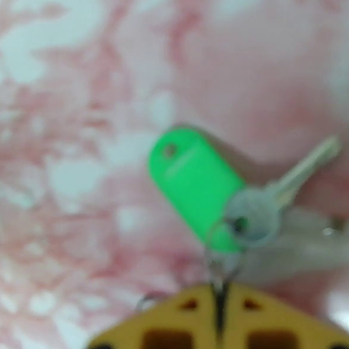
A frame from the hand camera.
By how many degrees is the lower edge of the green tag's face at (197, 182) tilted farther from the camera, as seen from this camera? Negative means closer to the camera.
-5

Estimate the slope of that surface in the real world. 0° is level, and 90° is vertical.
13 degrees

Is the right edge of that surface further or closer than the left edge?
Closer

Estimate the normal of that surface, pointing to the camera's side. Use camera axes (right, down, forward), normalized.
x=-0.51, y=-0.10, z=-0.85

